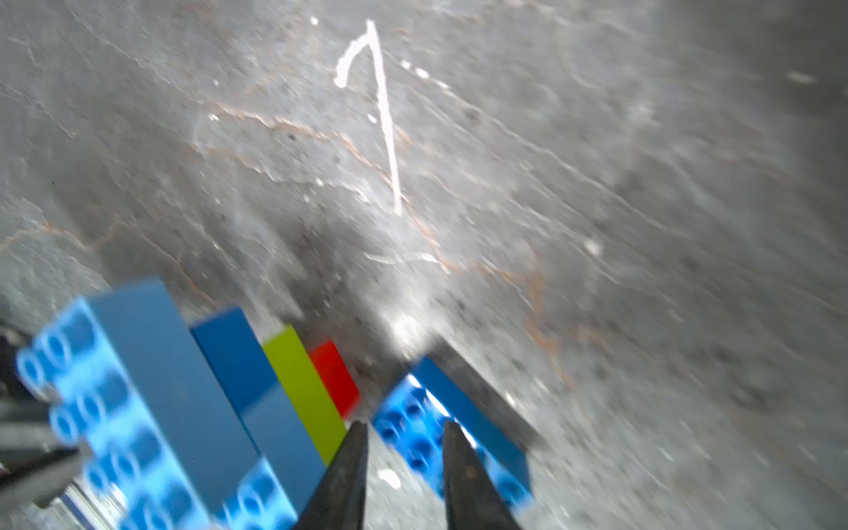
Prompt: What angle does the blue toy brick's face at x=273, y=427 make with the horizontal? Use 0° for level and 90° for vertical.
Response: 88 degrees

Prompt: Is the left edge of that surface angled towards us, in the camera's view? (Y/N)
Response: Y

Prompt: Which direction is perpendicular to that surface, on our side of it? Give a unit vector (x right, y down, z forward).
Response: (0.80, -0.51, -0.32)

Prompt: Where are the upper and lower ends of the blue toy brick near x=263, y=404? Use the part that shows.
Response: x=215, y=315 and x=315, y=499

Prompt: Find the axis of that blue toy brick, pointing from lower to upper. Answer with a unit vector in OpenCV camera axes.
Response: (-0.52, -0.85, 0.01)

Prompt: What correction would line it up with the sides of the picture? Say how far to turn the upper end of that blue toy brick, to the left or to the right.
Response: turn it right by 29 degrees

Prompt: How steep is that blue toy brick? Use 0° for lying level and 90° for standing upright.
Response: 4 degrees

